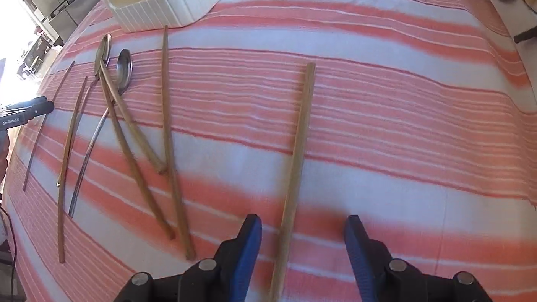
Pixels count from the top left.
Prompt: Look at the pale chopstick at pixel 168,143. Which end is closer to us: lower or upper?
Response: lower

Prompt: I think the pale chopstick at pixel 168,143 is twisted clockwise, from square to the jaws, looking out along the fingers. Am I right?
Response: no

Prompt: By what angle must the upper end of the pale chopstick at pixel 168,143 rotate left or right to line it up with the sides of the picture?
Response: turn it right by 6 degrees

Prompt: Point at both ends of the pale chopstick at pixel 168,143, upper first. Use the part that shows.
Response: 167,26 and 191,259

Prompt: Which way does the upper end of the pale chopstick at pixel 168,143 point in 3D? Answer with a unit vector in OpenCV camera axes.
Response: x=-0.30, y=-0.86, z=0.41

